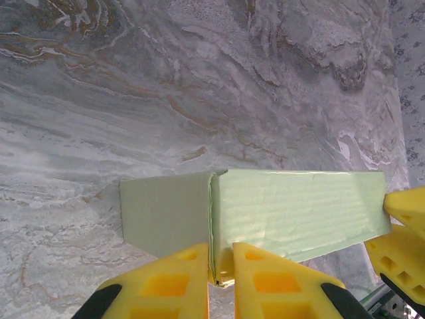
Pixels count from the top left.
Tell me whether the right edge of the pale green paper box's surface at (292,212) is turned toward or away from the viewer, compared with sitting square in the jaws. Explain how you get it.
Normal (right, down, forward): x=0.57, y=-0.11, z=-0.81
Line between the fingertips: x=1.00, y=0.00, z=-0.03
Result: away
